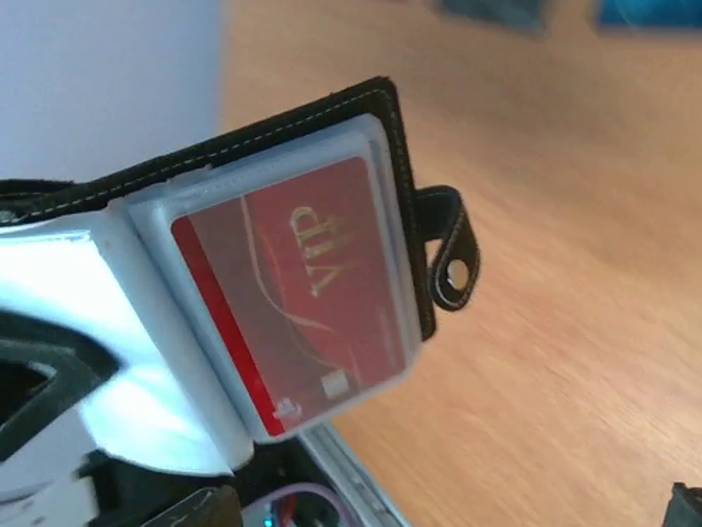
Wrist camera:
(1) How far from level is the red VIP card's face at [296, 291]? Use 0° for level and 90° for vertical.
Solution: 79°
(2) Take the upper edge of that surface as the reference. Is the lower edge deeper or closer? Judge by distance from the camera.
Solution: Deeper
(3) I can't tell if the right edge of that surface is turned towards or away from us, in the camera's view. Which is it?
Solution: Away from us
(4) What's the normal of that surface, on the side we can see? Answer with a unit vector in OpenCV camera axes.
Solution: x=0.32, y=0.37, z=-0.88
